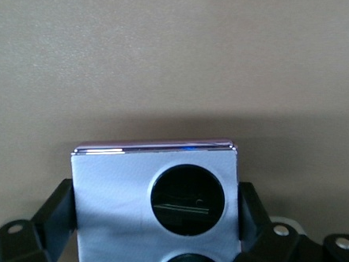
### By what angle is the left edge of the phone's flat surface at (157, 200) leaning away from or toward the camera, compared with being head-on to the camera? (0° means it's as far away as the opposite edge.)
away from the camera by 6°

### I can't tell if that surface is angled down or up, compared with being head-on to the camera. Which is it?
down

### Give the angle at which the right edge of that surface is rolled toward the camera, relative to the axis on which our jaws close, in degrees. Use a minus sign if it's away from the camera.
2

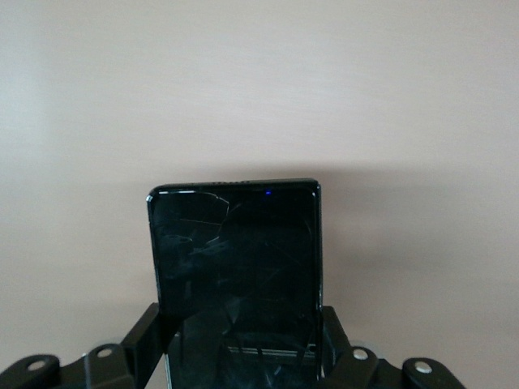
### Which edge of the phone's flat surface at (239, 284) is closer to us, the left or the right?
the right edge

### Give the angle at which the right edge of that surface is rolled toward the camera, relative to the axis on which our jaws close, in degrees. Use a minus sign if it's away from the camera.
4

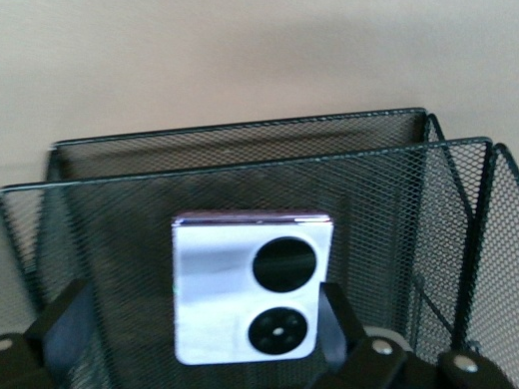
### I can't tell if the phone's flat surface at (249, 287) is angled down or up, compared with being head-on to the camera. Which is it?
down

